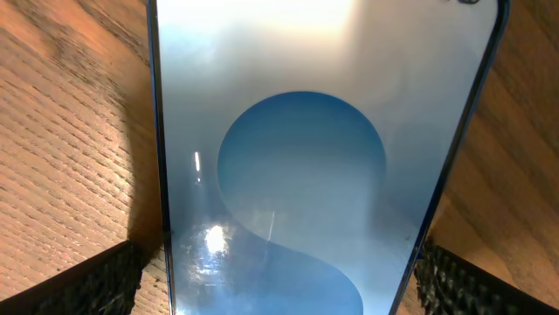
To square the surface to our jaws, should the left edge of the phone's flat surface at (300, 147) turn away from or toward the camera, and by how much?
turn it 1 degree away from the camera
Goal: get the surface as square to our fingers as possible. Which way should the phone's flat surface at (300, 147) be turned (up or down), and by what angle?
turn it 5 degrees down
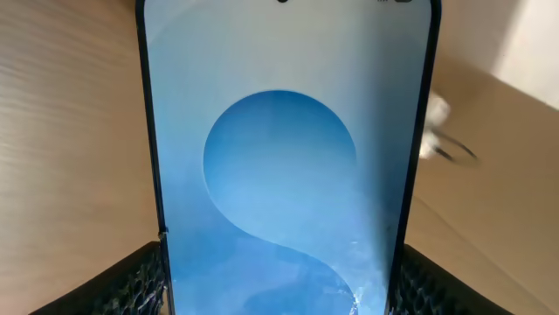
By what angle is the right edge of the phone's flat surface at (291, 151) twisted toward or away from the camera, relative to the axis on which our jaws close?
3 degrees toward
